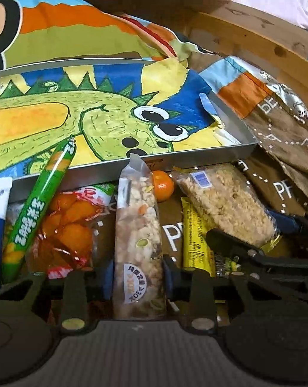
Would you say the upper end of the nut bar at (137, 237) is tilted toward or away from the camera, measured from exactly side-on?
Away
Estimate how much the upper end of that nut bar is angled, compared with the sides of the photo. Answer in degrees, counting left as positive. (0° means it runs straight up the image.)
1
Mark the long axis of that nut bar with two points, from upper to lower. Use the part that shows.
(137, 154) and (138, 320)
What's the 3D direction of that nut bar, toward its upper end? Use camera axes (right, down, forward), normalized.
(-0.06, -0.73, 0.68)
